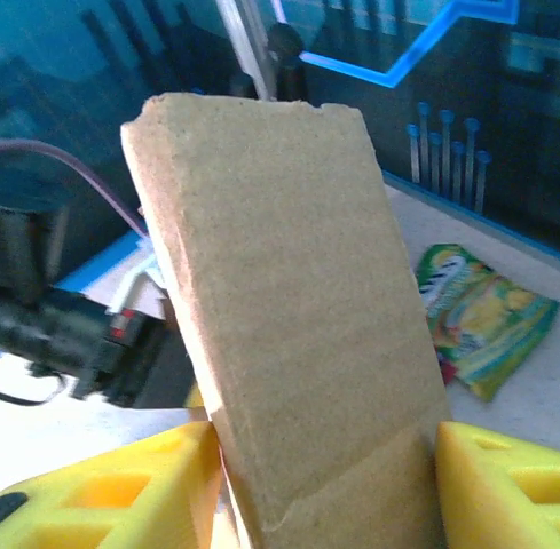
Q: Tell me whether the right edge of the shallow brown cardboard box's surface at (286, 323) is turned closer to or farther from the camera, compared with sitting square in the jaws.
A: farther
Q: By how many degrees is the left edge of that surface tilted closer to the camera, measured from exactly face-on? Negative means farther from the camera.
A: 34
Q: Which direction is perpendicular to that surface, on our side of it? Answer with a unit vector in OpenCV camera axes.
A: x=0.54, y=-0.19, z=-0.82
